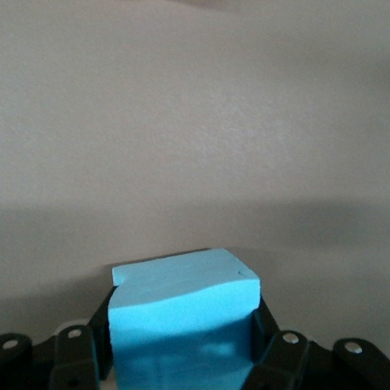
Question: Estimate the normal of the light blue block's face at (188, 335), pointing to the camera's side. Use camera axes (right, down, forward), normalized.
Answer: [0.22, 0.14, -0.97]

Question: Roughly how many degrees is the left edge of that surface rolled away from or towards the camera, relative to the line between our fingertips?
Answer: 15° towards.

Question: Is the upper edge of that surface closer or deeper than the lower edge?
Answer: Closer.

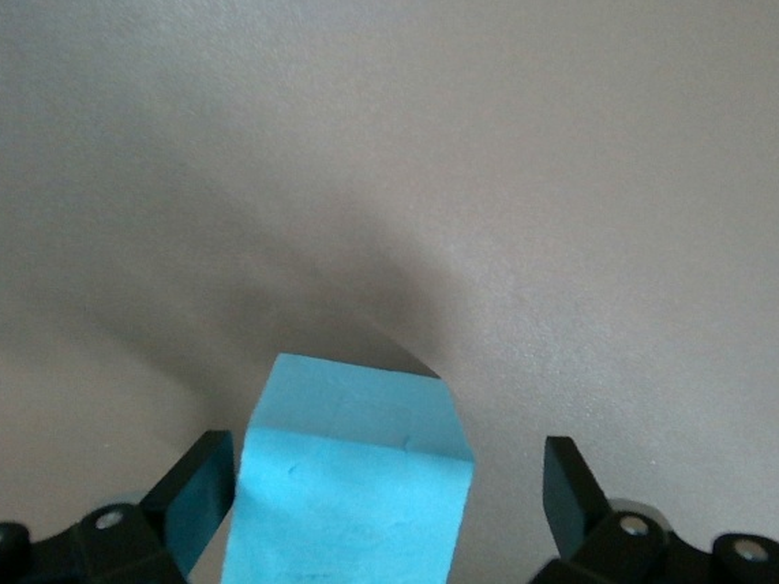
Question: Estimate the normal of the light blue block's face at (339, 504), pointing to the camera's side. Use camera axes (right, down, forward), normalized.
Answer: [0.07, 0.18, -0.98]

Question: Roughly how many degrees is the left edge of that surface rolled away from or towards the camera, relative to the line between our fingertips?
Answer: 8° towards.

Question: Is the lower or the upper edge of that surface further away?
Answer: Lower.

